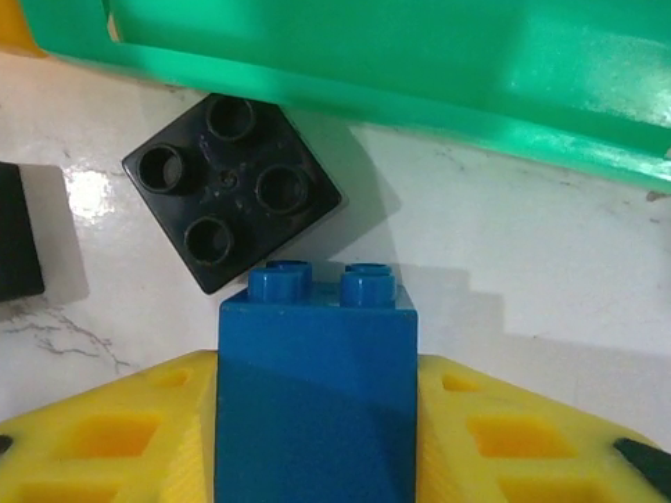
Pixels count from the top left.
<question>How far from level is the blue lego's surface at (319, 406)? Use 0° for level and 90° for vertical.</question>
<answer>3 degrees</answer>
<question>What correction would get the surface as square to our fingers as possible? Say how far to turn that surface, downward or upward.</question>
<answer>Turn it downward by 29 degrees</answer>
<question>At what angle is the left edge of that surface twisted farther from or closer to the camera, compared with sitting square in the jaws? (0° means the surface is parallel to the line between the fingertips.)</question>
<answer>Farther from the camera by 5 degrees</answer>
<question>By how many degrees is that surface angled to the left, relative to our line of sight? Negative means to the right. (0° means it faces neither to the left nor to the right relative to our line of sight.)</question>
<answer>5</answer>
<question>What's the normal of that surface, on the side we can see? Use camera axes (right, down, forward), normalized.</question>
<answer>[-0.05, 0.07, -1.00]</answer>
